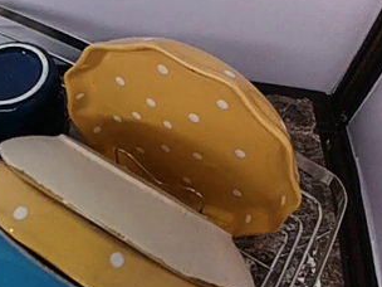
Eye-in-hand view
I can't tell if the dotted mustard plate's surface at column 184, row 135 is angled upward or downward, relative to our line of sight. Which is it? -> down
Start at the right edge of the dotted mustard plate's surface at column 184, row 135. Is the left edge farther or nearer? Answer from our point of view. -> farther
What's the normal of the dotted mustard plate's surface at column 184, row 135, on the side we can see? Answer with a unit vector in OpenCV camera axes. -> (-0.47, 0.68, -0.56)
